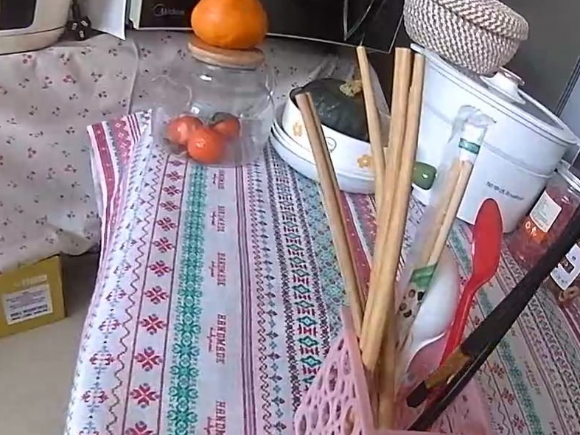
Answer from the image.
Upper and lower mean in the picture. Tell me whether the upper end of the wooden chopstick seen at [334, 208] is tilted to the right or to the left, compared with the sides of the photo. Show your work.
Ends: upper [302, 93]; lower [359, 326]
Result: Left

